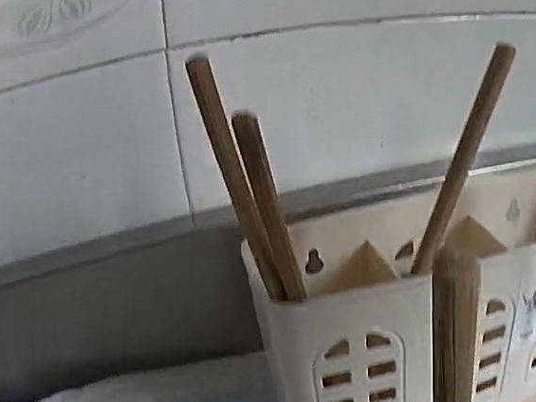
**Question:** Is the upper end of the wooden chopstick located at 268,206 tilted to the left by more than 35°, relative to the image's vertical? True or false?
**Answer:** False

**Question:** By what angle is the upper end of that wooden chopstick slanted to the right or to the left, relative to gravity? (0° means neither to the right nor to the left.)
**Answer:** 6° to the left

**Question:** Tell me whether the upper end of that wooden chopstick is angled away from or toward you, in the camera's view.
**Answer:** Toward me

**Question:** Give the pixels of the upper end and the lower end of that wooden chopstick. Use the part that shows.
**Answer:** 241,110 and 298,302

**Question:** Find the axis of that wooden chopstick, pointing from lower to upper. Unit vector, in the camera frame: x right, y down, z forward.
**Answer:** (-0.19, -0.62, -0.76)

